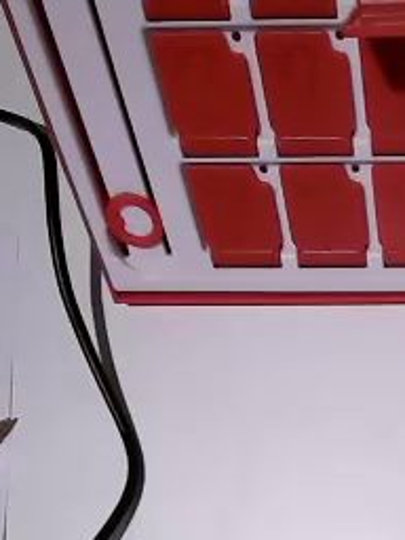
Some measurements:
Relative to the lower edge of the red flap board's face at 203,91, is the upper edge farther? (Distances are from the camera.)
No.

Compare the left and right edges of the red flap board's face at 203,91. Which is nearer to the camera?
Right.

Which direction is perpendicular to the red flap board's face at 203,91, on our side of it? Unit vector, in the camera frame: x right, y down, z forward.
(-0.24, 0.49, -0.84)

